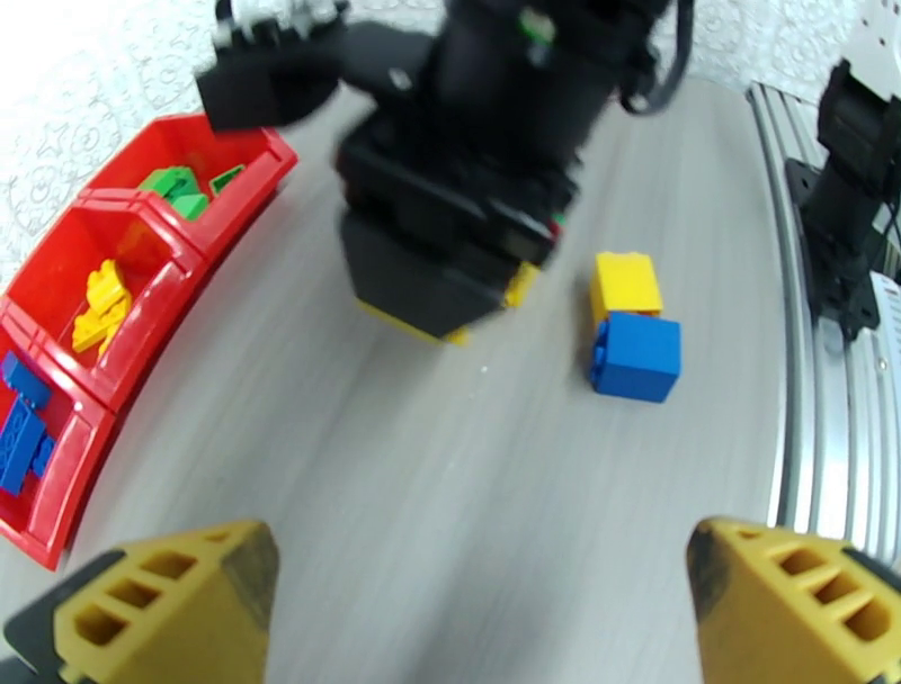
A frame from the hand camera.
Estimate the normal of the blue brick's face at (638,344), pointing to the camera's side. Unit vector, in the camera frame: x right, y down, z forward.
(-0.12, -0.50, -0.86)
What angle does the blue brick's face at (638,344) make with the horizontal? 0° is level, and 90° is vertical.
4°
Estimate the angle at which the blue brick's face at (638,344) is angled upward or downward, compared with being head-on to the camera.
31° up
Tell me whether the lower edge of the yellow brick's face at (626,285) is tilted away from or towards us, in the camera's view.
Towards
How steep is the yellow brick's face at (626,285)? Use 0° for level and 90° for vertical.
1°
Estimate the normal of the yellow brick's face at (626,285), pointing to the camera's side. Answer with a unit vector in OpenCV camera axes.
(-0.10, -0.55, -0.83)
